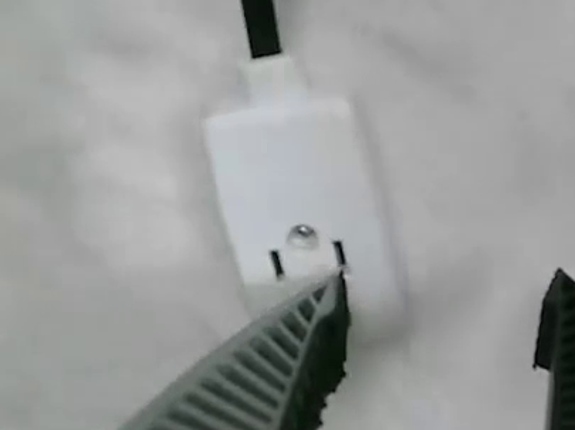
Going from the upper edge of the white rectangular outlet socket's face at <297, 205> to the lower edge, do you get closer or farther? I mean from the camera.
Farther

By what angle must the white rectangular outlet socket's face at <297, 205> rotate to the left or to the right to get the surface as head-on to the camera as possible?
Turn it right by 5°

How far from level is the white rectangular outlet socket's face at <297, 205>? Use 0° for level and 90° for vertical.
2°

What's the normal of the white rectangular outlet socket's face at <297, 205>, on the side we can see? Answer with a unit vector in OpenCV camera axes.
x=-0.09, y=0.48, z=-0.87

